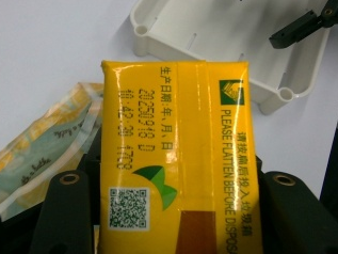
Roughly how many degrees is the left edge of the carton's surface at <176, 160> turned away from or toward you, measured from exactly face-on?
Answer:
toward by 8°
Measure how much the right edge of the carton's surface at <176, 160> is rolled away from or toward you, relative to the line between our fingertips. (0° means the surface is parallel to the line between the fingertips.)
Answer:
0°
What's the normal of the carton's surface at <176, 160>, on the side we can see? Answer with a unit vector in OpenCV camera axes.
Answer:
(0.11, -0.14, -0.98)
